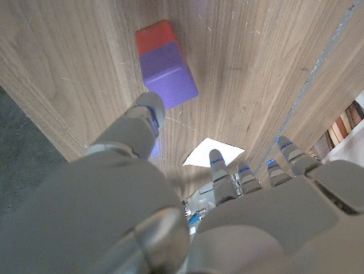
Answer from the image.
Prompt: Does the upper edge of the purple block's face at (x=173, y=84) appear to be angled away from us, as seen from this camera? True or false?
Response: false

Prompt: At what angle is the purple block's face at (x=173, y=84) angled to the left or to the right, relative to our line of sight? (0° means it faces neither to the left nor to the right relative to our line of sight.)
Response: right by 11°

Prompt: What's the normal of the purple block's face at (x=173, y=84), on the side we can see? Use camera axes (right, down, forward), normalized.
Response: [0.21, 0.73, -0.65]

